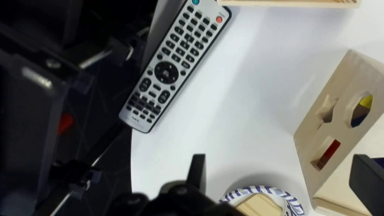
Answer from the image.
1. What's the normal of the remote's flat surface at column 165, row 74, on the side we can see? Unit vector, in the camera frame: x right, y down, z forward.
x=-0.22, y=0.34, z=-0.91
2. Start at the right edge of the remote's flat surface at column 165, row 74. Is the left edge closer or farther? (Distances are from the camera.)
Farther.
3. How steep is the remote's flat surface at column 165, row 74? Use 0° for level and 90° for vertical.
7°.
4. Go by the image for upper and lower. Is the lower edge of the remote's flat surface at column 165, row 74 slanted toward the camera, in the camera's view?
No.
